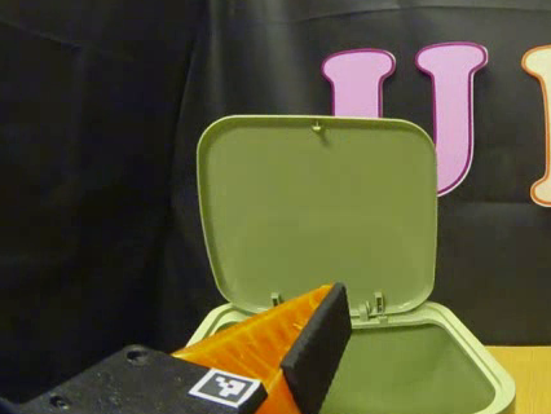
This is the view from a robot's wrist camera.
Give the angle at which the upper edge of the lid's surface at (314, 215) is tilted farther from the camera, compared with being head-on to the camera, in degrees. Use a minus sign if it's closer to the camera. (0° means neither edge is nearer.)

-19

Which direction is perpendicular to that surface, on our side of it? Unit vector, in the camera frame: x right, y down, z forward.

(-0.08, 0.31, -0.95)

